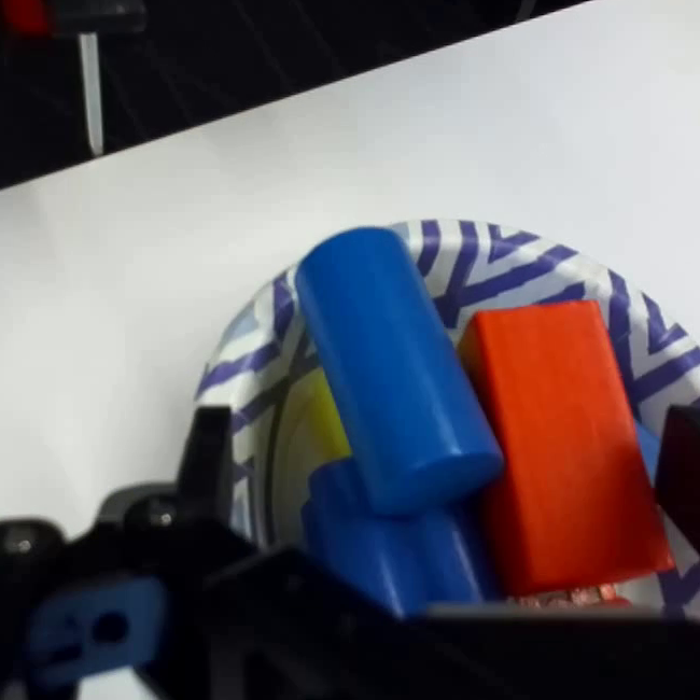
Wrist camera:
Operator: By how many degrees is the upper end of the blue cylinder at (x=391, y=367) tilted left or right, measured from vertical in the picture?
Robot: left by 21 degrees
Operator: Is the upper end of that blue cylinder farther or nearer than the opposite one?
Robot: farther
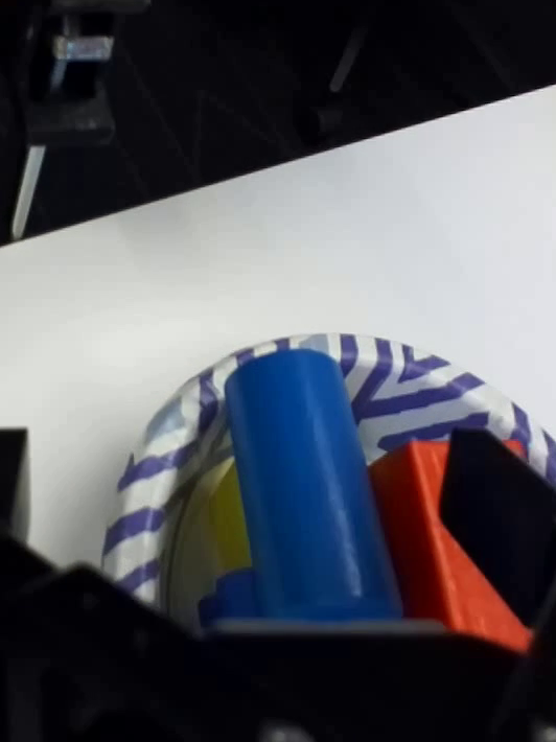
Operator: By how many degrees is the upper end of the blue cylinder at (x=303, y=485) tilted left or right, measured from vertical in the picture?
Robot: left by 12 degrees
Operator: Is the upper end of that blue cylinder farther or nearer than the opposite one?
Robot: farther
